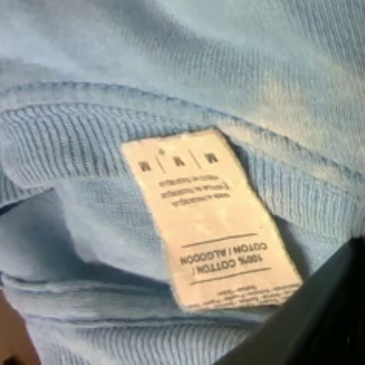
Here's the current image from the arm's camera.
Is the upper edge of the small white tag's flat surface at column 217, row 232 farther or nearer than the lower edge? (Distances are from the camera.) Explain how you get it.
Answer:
Normal (right, down, forward): [-0.54, 0.49, -0.68]
Result: nearer
